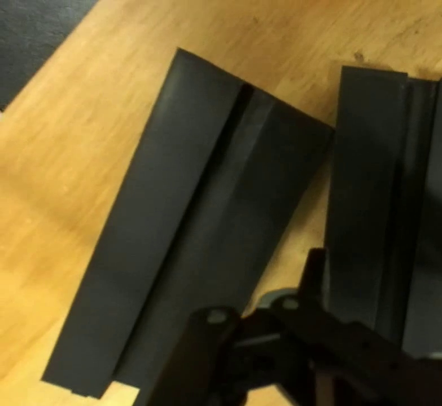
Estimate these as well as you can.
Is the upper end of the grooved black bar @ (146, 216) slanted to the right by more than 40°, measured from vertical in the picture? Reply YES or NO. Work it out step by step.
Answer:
Ends: upper (210, 63); lower (71, 393)
Result: NO
